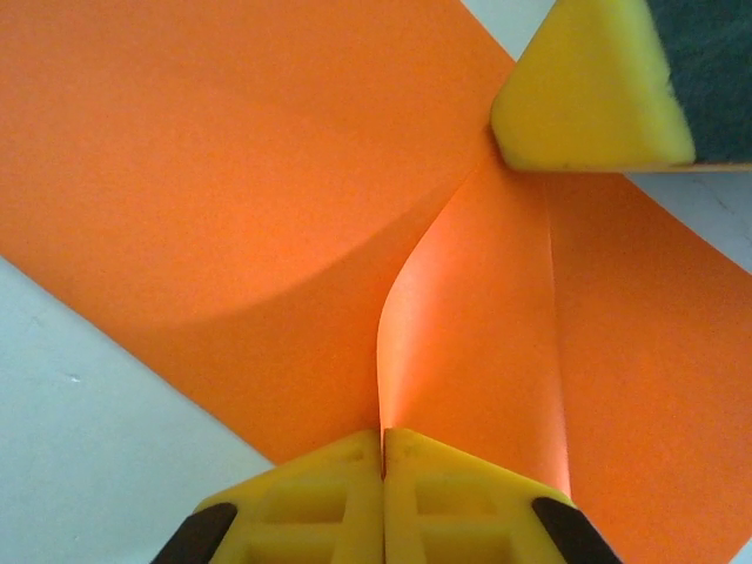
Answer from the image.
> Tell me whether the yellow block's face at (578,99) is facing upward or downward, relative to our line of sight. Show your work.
Normal (right, down, forward): (-0.91, 0.31, -0.28)
Result: Downward.
